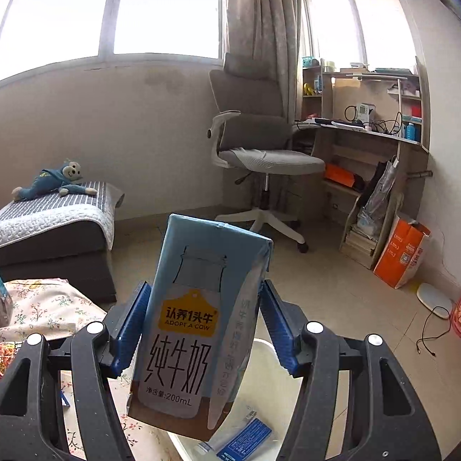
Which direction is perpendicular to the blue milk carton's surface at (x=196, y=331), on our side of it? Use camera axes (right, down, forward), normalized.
(0.14, -0.19, -0.97)
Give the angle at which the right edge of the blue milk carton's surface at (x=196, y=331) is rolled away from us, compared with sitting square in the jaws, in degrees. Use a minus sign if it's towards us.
2
